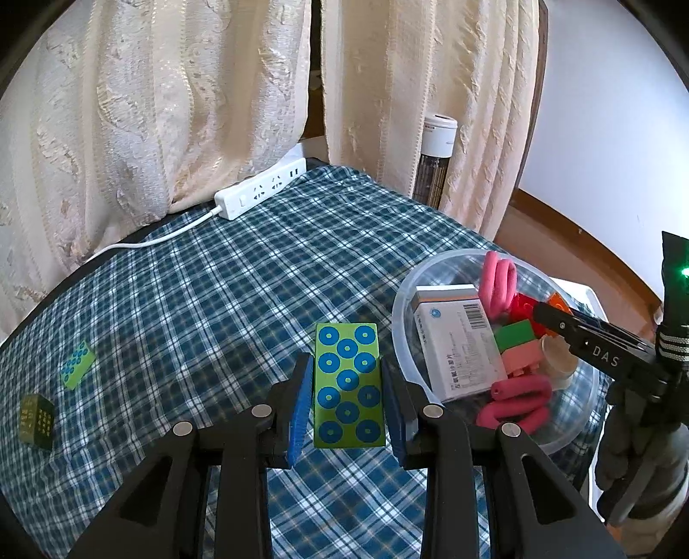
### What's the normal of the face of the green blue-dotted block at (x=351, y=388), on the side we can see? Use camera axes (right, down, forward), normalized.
[0.03, -0.54, -0.84]

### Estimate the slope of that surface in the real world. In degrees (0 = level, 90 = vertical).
12 degrees

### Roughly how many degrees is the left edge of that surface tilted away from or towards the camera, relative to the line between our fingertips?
towards by 1 degree

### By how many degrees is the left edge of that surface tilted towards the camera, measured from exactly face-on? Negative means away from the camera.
3

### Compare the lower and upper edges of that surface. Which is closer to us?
lower

